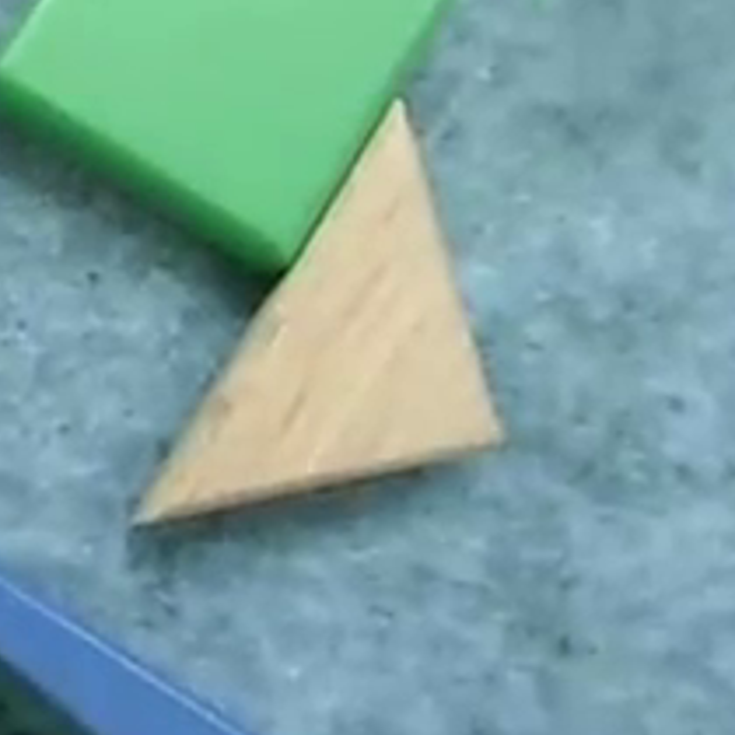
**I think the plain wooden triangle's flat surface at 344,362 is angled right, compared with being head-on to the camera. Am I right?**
yes

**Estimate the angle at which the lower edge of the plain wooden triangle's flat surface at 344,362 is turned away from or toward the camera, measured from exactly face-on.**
toward by 7 degrees

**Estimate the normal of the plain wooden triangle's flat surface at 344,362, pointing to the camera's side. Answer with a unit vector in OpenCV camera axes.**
(0.27, -0.11, -0.96)

